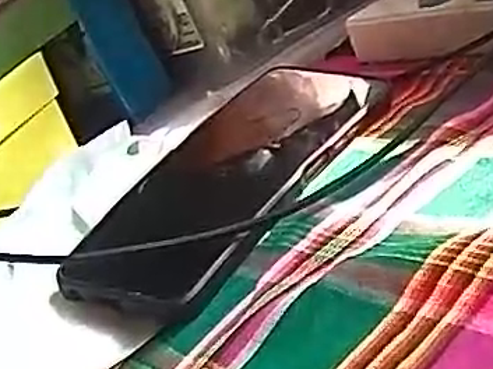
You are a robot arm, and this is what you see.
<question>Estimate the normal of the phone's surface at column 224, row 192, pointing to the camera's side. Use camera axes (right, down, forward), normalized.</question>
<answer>(-0.19, -0.82, -0.54)</answer>
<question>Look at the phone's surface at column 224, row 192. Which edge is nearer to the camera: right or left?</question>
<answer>the right edge</answer>
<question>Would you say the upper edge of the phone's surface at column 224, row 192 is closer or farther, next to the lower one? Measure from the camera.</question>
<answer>farther</answer>
